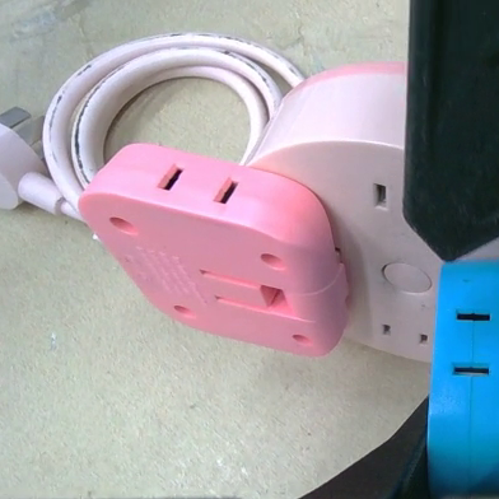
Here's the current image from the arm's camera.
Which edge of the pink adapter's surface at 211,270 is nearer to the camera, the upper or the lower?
the upper edge
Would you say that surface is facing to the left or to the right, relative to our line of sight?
left
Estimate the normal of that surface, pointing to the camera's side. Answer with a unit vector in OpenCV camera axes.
[-0.43, 0.71, -0.56]
